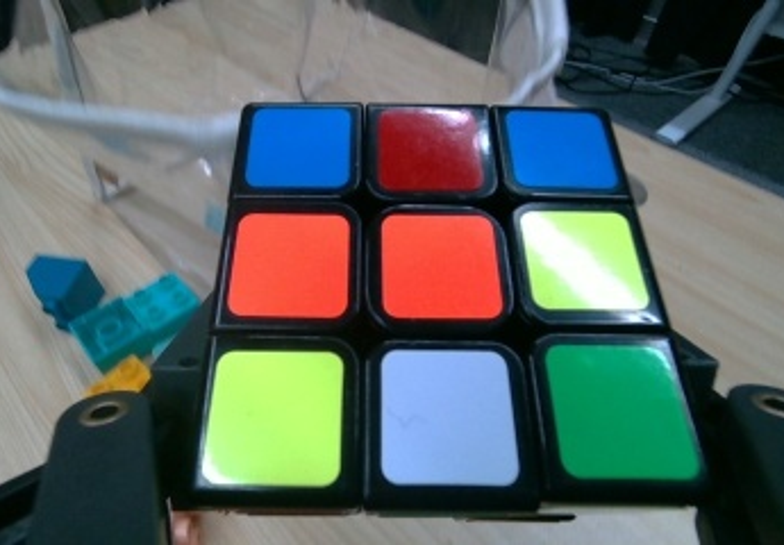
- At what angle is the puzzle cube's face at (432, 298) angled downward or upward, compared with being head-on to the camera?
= Upward by 24 degrees.
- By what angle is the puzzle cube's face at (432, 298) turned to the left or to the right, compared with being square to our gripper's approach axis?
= To the left by 2 degrees.
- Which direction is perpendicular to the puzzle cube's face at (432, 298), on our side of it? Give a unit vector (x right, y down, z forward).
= [0.03, -0.45, -0.89]
